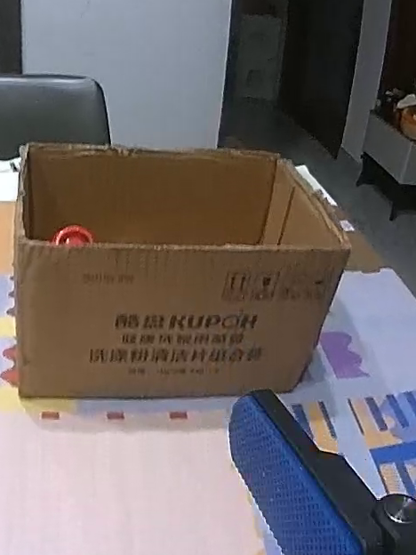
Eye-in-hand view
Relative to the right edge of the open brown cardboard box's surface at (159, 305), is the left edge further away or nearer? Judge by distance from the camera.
nearer
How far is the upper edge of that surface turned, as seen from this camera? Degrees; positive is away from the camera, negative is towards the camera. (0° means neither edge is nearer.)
-42
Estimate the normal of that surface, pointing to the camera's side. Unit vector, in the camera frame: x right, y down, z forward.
(0.21, 0.63, -0.75)
